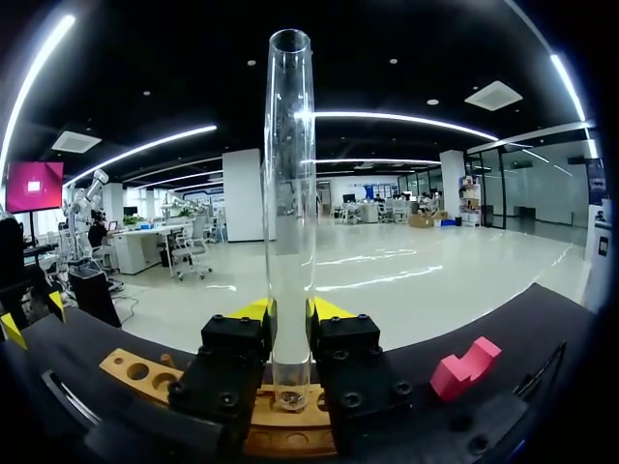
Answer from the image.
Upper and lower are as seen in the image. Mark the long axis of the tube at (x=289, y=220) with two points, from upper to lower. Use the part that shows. (x=288, y=30) and (x=295, y=410)
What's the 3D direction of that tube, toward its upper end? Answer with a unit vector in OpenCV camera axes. [-0.01, -0.99, -0.10]
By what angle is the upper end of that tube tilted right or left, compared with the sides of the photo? left by 1°
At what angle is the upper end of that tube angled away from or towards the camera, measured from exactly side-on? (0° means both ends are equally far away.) towards the camera by 7°
